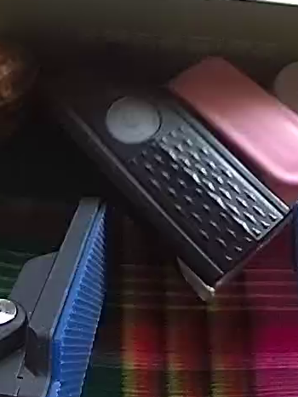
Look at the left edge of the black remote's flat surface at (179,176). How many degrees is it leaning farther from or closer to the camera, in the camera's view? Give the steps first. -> Normal (right, down, forward): (0.03, -0.42, -0.91)
Result: 5° closer
